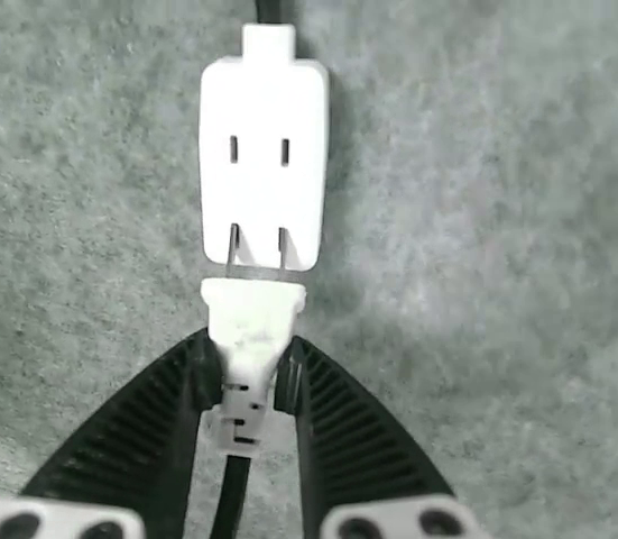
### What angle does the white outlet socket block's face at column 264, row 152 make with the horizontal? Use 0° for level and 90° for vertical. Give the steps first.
Normal (right, down, forward): [-0.07, 0.39, -0.92]
Up: [-0.14, 0.47, -0.87]
Result: 7°

